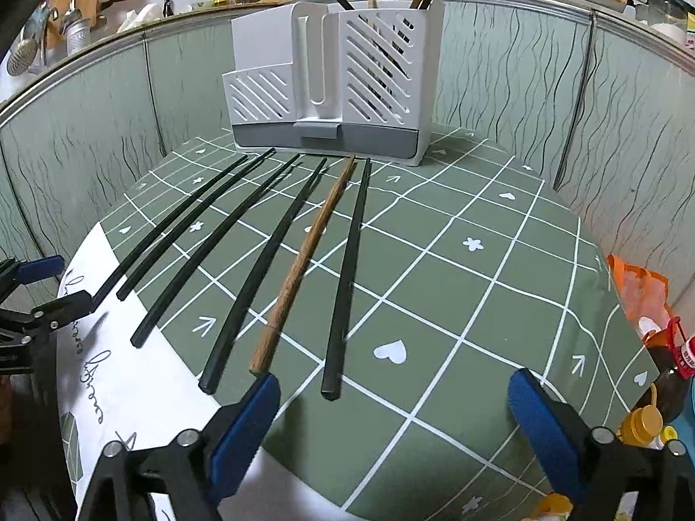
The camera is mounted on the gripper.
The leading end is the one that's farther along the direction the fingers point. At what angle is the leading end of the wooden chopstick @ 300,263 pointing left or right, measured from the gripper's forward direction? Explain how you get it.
Ends: upper 356,156; lower 255,375
Axis, lower to upper (right, down, forward): [0.21, -0.67, 0.71]
Fingers: [0.14, -0.15, 0.98]
Result: 8 degrees right
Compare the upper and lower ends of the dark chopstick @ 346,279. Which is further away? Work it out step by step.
Ends: upper 369,158; lower 329,400
Axis, lower to upper (right, down, forward): [0.12, -0.67, 0.73]
Result: the upper end
